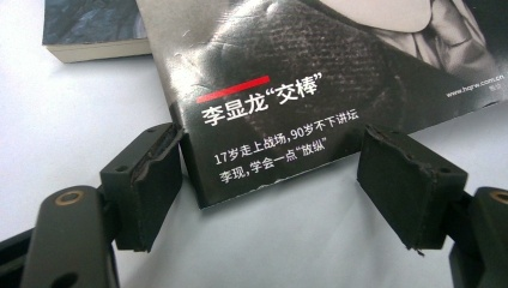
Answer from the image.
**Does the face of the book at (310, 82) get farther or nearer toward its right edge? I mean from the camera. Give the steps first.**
Normal (right, down, forward): [0.11, -0.13, -0.98]
Result: farther

